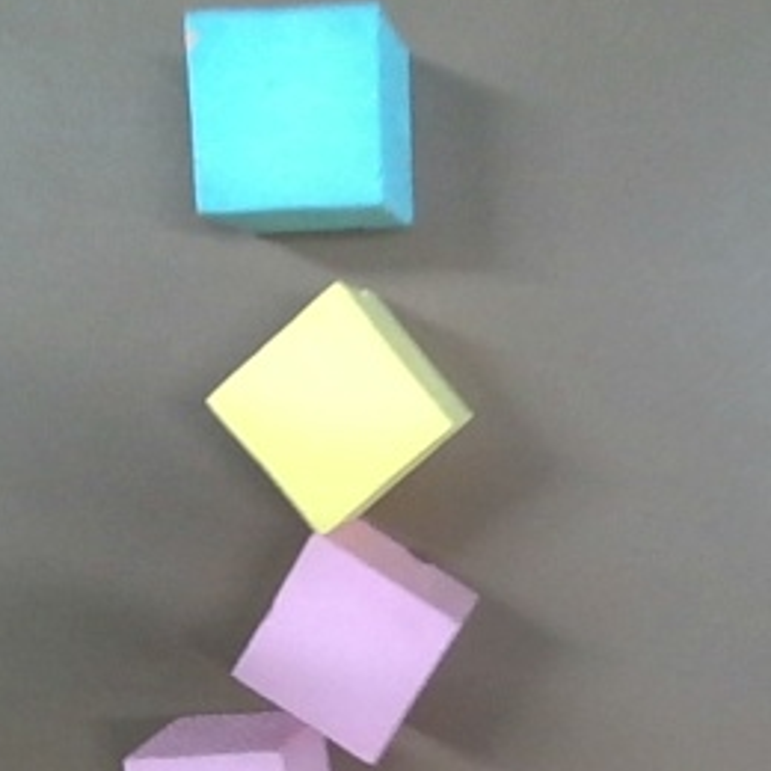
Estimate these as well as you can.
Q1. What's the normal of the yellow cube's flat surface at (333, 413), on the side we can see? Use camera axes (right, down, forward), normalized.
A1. [-0.20, 0.00, -0.98]

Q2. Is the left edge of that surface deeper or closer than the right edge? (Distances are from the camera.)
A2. deeper

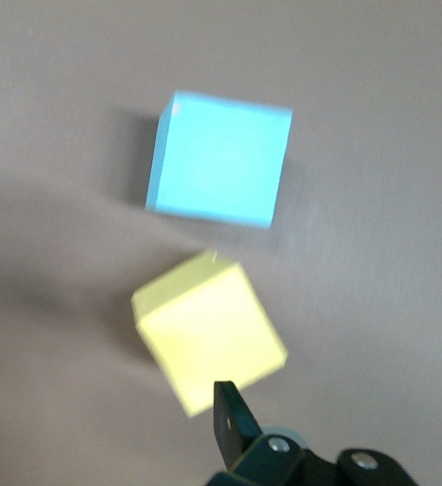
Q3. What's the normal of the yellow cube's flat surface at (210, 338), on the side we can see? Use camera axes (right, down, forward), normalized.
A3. [0.26, 0.08, -0.96]

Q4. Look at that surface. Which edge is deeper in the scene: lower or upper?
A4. lower

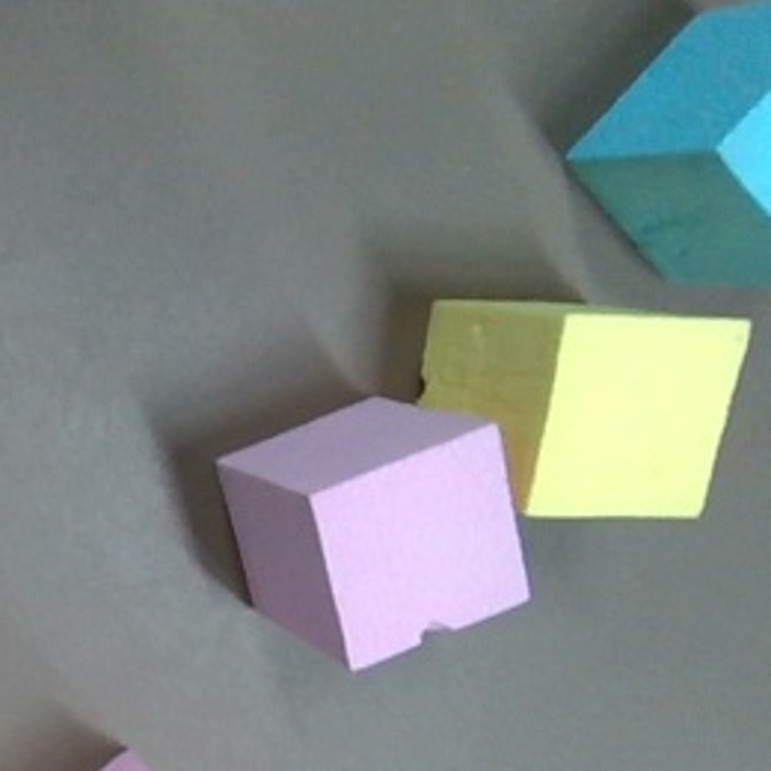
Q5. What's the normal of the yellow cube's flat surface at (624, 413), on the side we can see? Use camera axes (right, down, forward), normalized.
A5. [0.53, 0.14, -0.84]

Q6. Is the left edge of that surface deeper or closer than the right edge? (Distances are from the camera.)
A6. closer

